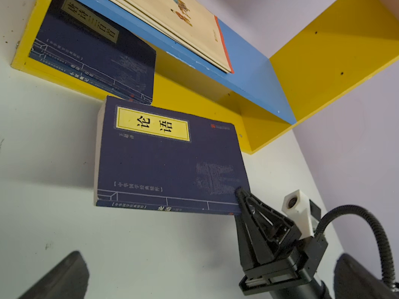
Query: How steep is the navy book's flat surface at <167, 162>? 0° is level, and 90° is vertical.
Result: 12 degrees.
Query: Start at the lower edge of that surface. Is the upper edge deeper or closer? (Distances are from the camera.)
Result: Deeper.
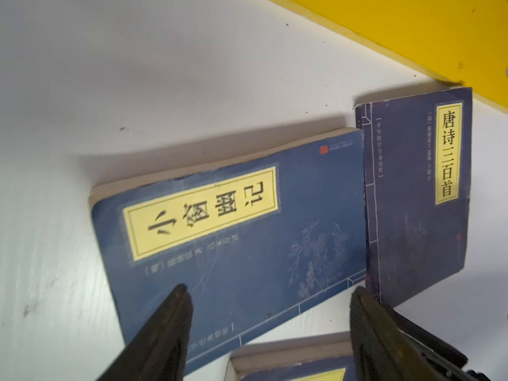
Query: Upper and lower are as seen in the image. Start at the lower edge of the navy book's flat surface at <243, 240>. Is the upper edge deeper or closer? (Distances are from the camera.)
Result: Closer.
